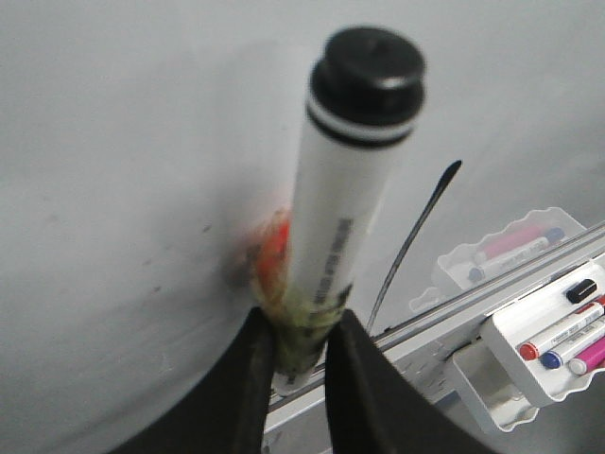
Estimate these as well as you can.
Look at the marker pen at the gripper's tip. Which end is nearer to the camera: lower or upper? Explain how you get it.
Ends: upper [374, 28]; lower [291, 383]
Axis, lower to upper (right, down, forward): [0.11, -0.64, -0.76]
Result: upper
